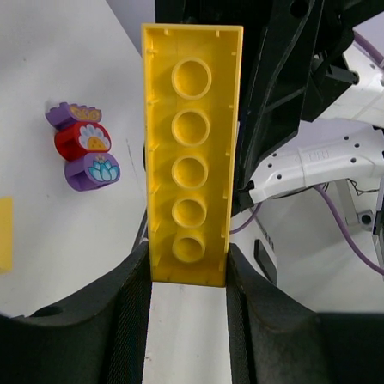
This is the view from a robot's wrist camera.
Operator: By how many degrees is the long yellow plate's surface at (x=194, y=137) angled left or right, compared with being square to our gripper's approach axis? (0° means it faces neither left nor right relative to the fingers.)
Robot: Left by 2 degrees
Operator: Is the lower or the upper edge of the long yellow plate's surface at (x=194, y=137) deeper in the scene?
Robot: Lower
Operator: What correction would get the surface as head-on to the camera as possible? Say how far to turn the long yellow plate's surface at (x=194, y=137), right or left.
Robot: Turn it right by 4 degrees
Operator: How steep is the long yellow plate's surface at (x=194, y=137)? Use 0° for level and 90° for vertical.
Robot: 76 degrees
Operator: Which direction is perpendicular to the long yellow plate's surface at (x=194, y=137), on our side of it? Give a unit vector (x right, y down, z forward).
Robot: (-0.07, 0.33, -0.94)
